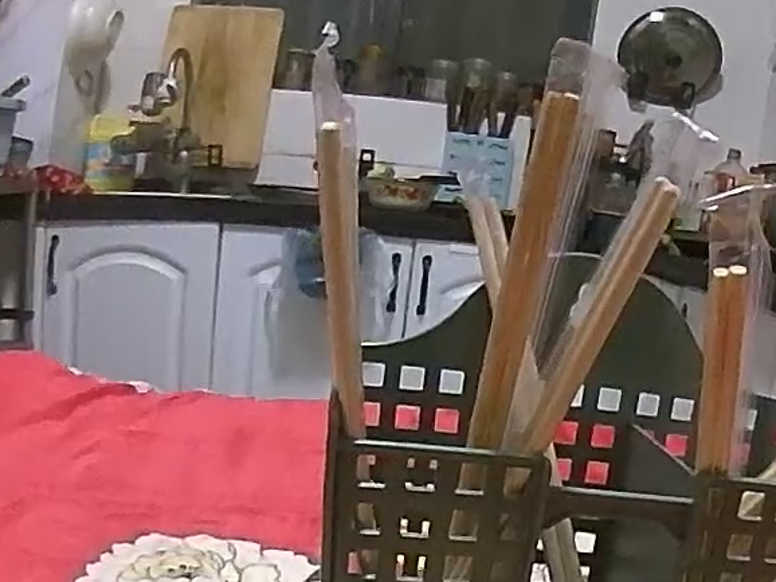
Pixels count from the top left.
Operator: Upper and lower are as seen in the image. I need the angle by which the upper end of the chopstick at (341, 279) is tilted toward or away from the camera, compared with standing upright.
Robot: 7 degrees toward the camera
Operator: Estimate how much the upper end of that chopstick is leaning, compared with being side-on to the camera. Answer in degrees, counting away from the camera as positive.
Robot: -13
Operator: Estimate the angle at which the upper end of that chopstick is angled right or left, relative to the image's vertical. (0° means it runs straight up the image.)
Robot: 3 degrees left
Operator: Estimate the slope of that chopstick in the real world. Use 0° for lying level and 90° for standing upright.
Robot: 79 degrees
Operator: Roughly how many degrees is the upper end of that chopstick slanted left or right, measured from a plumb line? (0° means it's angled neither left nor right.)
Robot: 9 degrees left
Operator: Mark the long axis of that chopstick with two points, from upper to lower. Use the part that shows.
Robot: (334, 122) and (352, 438)
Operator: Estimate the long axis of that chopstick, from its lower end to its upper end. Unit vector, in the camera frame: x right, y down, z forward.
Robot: [-0.05, -0.97, -0.23]
